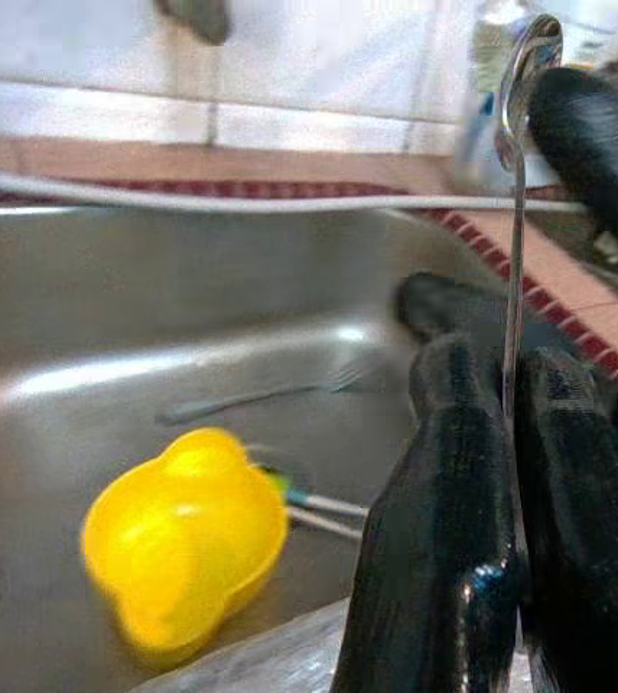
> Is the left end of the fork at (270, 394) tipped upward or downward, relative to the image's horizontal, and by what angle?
downward by 12 degrees
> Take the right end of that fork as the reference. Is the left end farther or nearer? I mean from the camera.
nearer
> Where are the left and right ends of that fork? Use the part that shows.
(155, 417) and (373, 372)
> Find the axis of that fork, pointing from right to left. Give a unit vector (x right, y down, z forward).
(-0.93, 0.16, -0.34)
